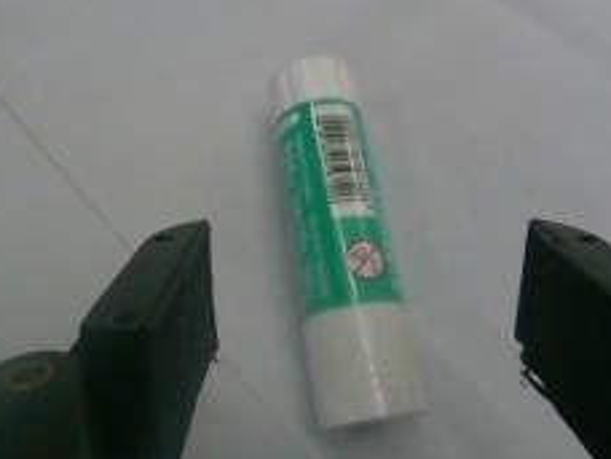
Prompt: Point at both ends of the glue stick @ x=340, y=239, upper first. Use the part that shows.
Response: x=306, y=58 and x=373, y=421

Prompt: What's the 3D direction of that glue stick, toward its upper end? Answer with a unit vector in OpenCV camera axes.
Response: x=-0.15, y=-0.92, z=0.36

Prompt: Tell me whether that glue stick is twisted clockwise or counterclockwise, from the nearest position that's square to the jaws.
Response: Counterclockwise.

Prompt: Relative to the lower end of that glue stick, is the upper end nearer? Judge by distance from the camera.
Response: No.

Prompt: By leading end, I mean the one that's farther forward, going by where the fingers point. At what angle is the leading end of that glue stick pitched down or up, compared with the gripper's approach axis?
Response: 51° up.

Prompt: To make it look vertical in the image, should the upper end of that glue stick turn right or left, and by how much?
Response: Turn it 10° right.

